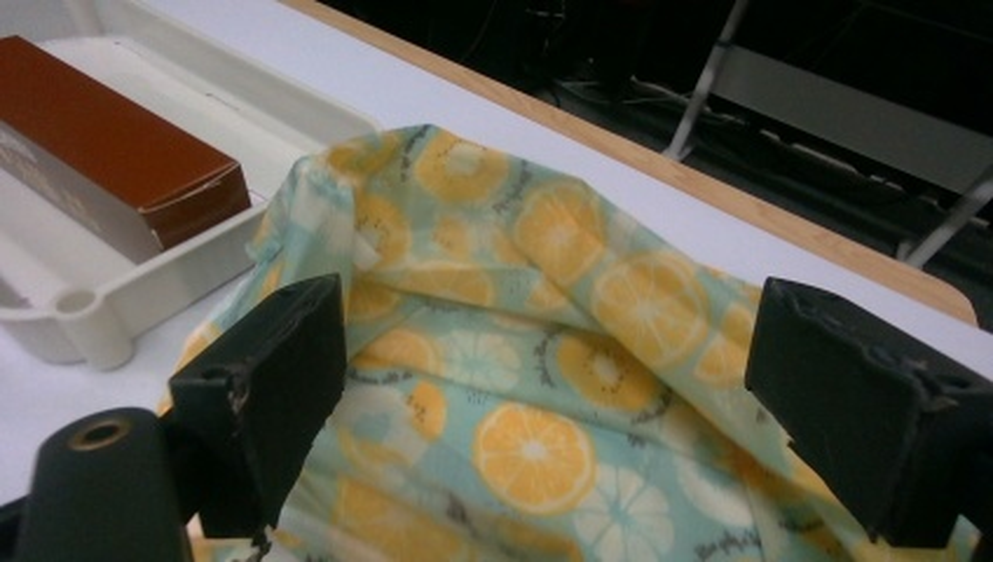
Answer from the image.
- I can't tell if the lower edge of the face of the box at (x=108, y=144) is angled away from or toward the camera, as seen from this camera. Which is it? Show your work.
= Normal (right, down, forward): x=0.11, y=-0.67, z=-0.74
Result: toward
